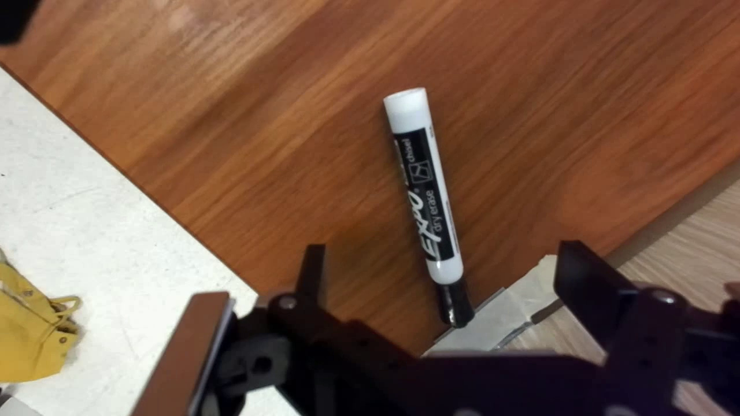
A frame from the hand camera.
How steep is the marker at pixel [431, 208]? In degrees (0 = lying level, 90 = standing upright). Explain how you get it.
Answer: Ends: lower [459, 328]; upper [403, 90]
Axis, upper to lower (right, down, forward): [0.26, 0.89, 0.37]
Up: [0.06, 0.30, -0.95]
Result: 4°
